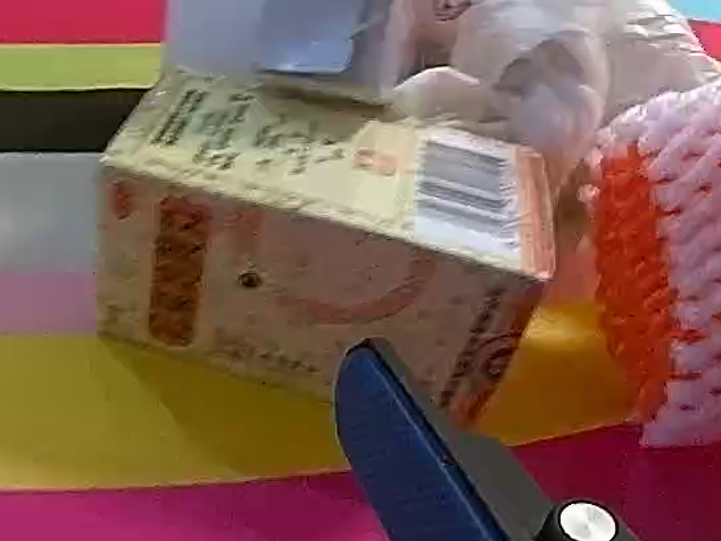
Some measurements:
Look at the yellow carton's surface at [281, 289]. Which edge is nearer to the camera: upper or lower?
the upper edge
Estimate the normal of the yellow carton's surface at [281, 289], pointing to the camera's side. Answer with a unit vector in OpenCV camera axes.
[-0.12, 0.59, -0.80]
